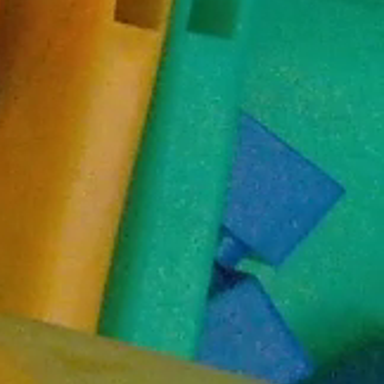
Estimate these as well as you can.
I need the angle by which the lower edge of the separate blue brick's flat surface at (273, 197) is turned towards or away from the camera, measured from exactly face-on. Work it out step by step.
Normal (right, down, forward): [0.39, 0.07, -0.92]
Result: away by 5°

